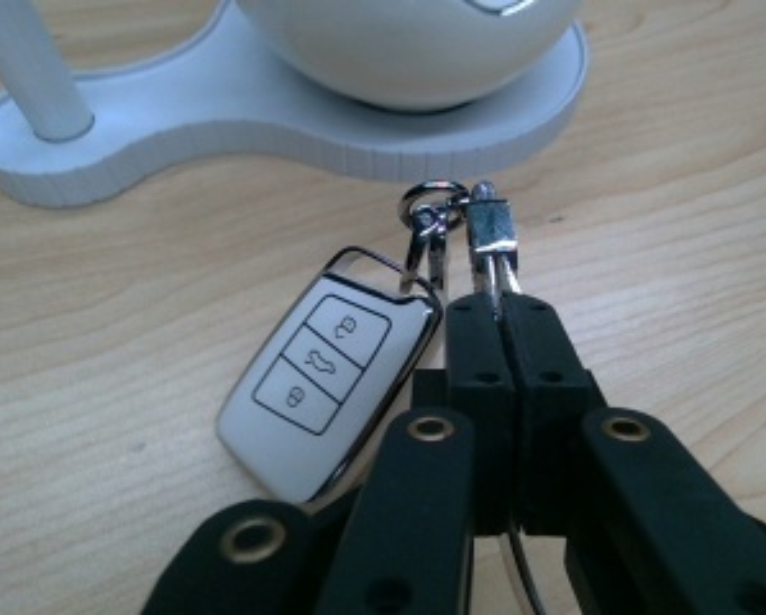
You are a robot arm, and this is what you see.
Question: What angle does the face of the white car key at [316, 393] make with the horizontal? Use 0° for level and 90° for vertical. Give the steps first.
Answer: Normal (right, down, forward): (-0.28, -0.23, -0.93)
Up: (0.00, -0.54, -0.84)
Result: 24°

